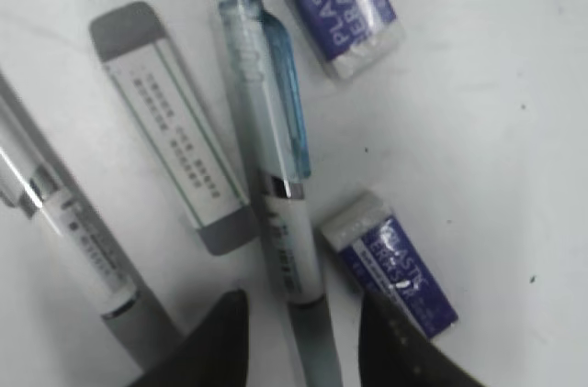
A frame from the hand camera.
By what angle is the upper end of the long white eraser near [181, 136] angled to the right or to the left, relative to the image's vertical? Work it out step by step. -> Ends: upper [113, 9]; lower [240, 246]
Result: left by 28 deg
